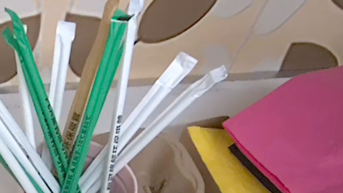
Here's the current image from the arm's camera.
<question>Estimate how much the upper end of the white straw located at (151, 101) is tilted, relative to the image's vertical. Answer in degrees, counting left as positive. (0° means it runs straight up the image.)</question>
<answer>-39</answer>
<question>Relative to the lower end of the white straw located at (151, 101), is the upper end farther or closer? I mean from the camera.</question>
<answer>Closer.</answer>
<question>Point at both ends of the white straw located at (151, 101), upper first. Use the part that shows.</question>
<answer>(190, 53) and (115, 145)</answer>
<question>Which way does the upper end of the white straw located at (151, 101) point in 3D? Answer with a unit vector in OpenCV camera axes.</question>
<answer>x=0.63, y=-0.76, z=-0.16</answer>
